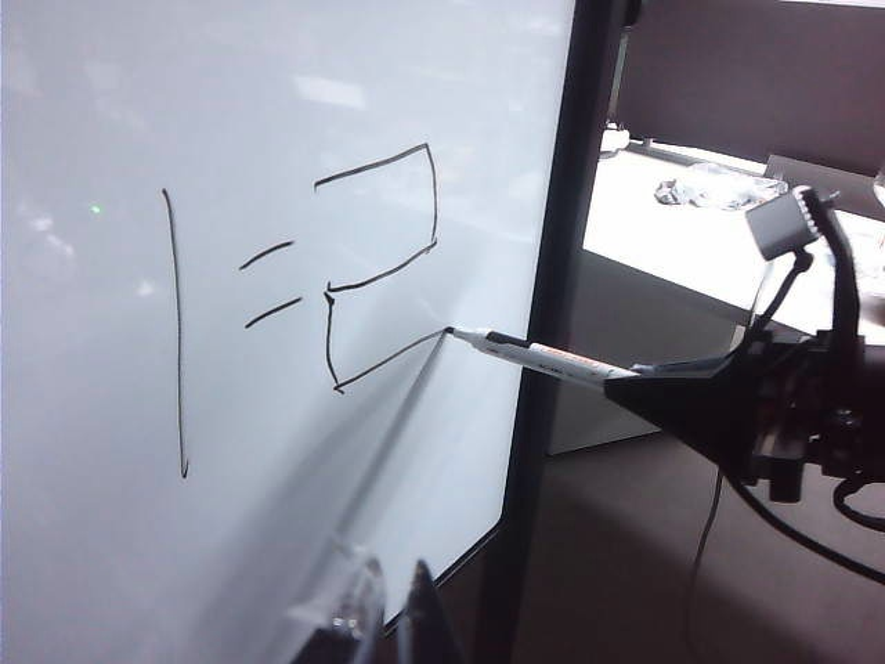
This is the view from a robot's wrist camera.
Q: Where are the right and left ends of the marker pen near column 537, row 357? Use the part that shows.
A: column 633, row 386 and column 447, row 329
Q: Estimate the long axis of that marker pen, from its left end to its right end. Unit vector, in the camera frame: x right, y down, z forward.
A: (0.79, 0.25, -0.56)
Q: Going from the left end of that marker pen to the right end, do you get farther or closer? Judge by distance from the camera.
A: Closer.
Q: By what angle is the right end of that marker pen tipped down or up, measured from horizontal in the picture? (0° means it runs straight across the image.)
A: Down by 17°.
